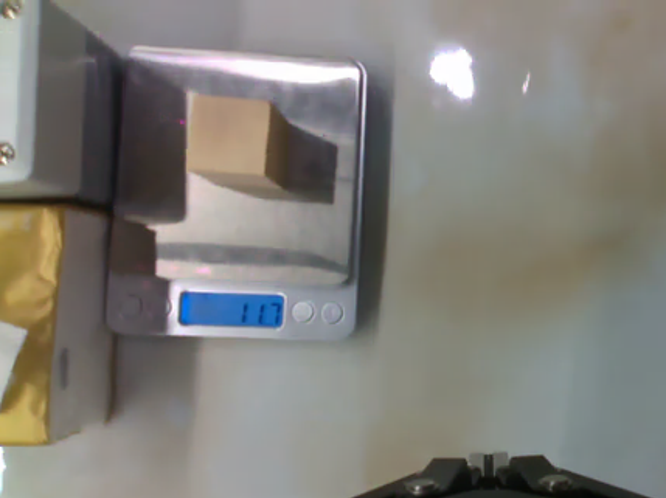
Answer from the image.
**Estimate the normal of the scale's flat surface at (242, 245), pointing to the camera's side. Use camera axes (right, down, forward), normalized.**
(-0.15, -0.09, -0.98)

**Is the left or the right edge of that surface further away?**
Left

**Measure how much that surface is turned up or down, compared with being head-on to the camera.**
5° up

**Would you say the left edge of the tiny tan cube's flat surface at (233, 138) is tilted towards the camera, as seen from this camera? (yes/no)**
No

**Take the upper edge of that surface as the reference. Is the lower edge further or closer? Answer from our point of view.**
Closer

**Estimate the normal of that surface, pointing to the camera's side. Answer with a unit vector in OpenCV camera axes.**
(-0.18, -0.09, -0.98)

